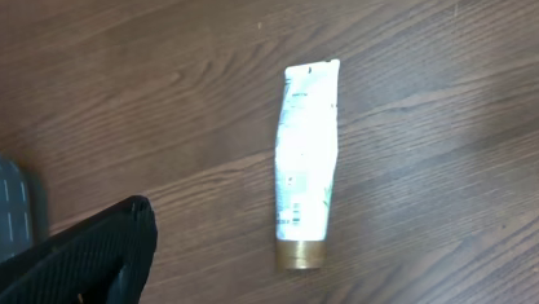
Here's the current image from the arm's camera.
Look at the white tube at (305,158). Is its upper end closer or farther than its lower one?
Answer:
farther
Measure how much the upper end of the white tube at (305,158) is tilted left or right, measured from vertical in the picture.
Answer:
right by 4 deg
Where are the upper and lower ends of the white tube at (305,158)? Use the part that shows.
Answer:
(312,58) and (296,268)
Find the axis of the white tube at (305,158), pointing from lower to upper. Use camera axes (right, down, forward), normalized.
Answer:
x=0.09, y=-0.98, z=0.20
